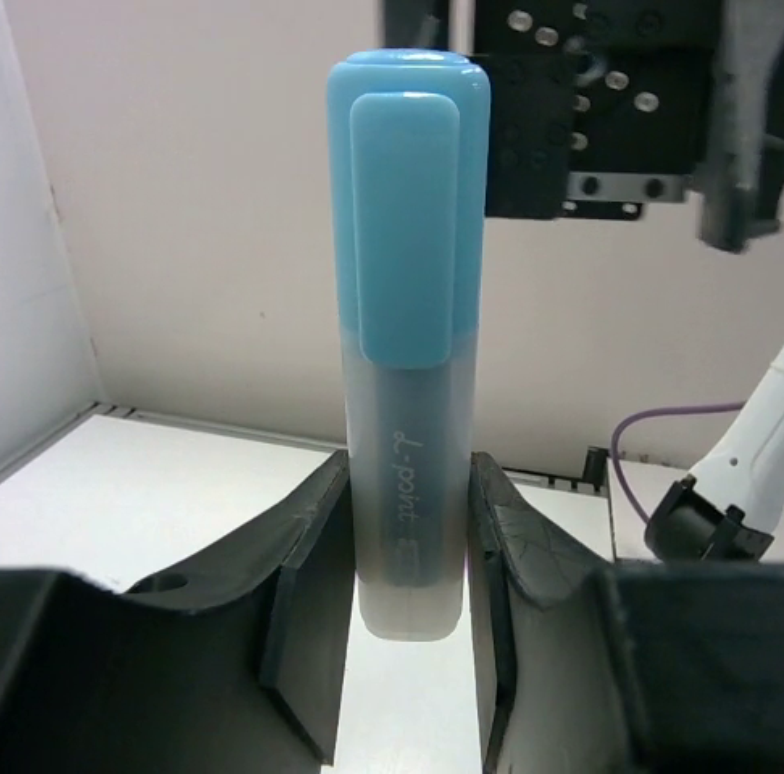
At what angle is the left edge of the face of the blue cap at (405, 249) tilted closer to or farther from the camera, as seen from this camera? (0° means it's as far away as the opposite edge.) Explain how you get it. Normal (right, down, forward): (0.00, 0.49, -0.87)
Result: closer by 1 deg
